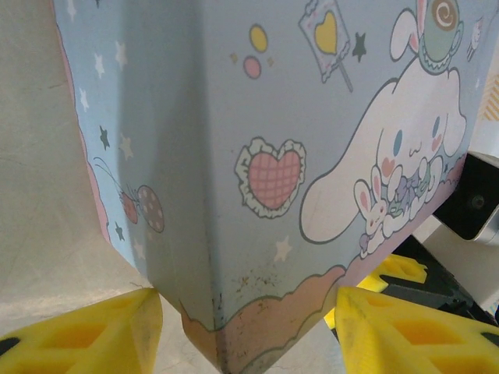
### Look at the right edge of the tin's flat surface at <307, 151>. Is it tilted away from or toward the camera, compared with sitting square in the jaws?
Away from the camera

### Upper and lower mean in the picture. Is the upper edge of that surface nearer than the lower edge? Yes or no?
Yes

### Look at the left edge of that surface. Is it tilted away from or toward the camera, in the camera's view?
Toward the camera

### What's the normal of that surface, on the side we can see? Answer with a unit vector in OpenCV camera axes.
(0.66, 0.26, -0.71)

